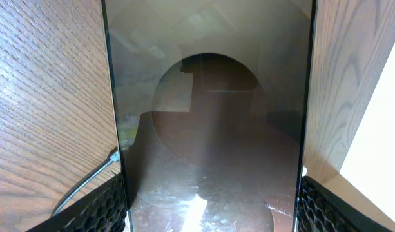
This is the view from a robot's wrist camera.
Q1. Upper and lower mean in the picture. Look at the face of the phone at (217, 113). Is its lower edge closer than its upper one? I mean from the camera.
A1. Nope

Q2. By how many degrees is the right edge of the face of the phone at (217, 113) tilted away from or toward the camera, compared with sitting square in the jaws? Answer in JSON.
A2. {"direction": "toward", "degrees": 1}

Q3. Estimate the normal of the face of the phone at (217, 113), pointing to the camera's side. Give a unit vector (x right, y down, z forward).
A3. x=-0.06, y=0.23, z=-0.97

